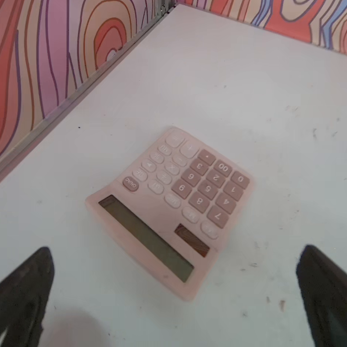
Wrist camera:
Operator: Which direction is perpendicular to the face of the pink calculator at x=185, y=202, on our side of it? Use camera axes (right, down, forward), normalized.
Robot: [0.14, -0.57, -0.81]
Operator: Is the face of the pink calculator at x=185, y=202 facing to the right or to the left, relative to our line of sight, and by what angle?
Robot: 11° right.
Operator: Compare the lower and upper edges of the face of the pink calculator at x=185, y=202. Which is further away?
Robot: Upper.
